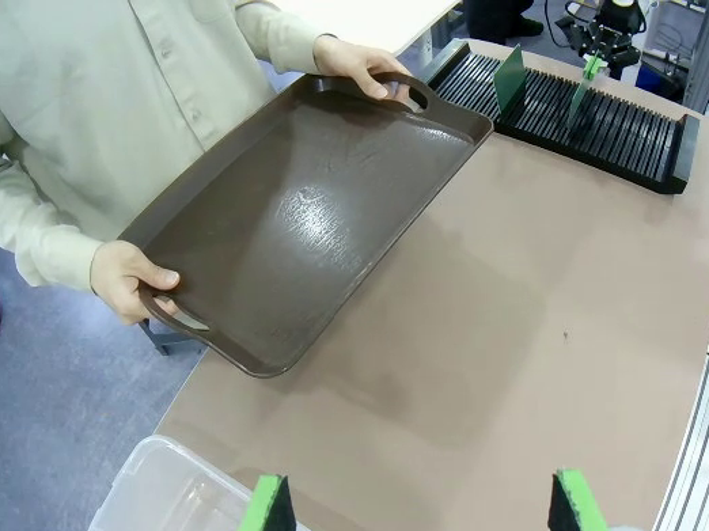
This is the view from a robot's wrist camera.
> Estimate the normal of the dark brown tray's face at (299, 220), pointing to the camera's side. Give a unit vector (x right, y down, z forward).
[-0.17, -0.57, -0.80]
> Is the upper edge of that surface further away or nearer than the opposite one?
Further away.
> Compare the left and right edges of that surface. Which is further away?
Left.
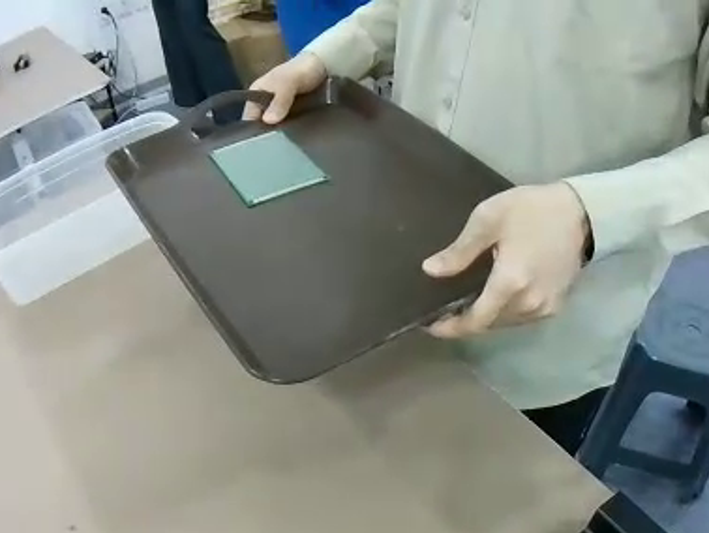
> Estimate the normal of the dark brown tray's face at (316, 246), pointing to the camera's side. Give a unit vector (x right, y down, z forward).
[-0.04, -0.77, -0.64]
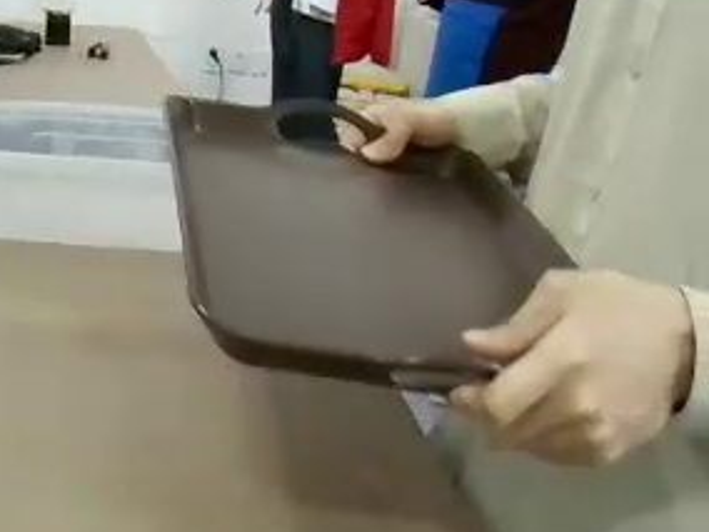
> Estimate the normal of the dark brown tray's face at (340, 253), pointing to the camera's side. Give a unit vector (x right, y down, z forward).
[0.26, -0.87, -0.42]
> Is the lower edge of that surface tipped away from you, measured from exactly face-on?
No.
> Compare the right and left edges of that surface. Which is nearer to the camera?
Left.
